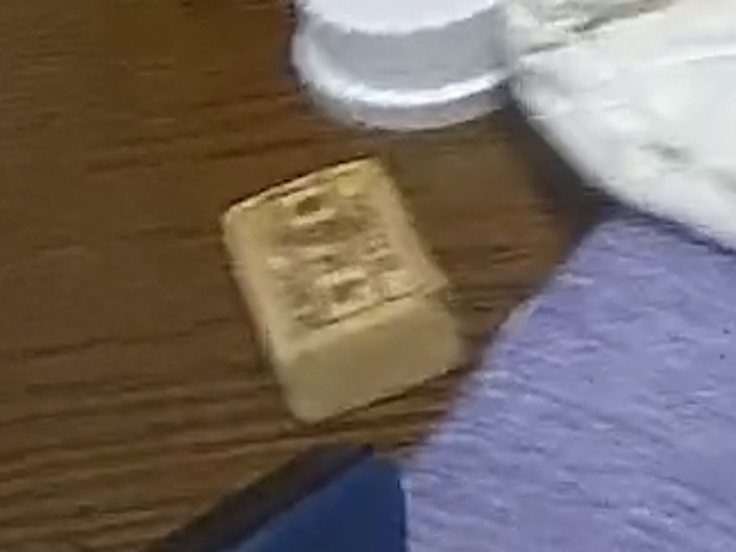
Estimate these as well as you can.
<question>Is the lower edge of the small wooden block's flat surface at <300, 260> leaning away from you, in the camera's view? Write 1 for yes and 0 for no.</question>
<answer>0</answer>
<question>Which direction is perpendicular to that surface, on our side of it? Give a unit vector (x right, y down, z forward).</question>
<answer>x=-0.25, y=-0.72, z=-0.65</answer>
